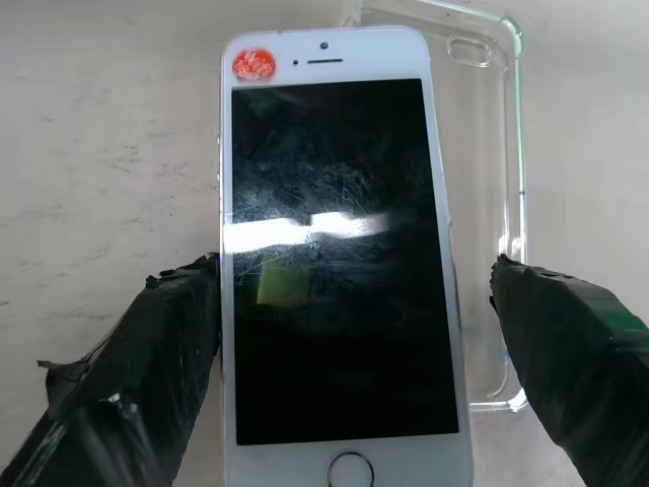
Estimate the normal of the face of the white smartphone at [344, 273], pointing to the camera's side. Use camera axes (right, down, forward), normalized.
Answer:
x=0.06, y=-0.22, z=-0.97
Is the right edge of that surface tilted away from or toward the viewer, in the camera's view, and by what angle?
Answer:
away by 6°
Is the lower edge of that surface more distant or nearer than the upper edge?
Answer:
nearer
